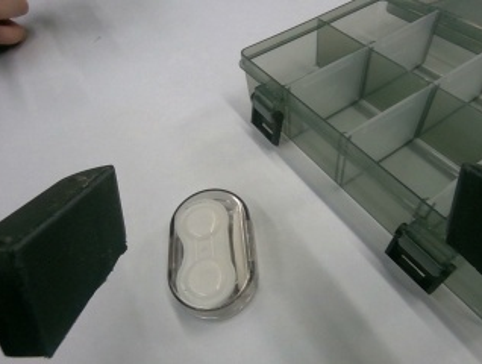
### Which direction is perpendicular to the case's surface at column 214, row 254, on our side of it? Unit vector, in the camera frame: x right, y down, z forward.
(-0.09, -0.56, -0.82)

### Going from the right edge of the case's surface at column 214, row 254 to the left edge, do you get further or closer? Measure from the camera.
Further.

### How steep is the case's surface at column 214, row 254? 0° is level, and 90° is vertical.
4 deg.

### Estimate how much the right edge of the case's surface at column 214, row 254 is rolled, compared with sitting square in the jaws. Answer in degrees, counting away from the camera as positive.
-3

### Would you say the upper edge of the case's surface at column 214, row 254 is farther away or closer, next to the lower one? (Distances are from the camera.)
Farther away.

